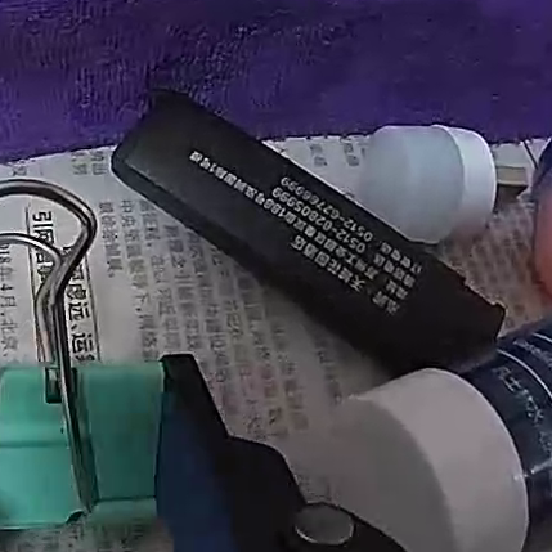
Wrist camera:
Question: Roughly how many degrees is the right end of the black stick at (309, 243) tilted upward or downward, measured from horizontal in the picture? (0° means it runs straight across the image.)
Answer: 35 degrees downward.

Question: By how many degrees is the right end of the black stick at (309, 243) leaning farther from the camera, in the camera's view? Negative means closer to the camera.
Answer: -3

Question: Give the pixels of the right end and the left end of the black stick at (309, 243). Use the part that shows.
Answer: (482, 365) and (131, 124)

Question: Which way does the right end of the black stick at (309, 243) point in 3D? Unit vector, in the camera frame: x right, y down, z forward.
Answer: (0.82, 0.57, -0.06)

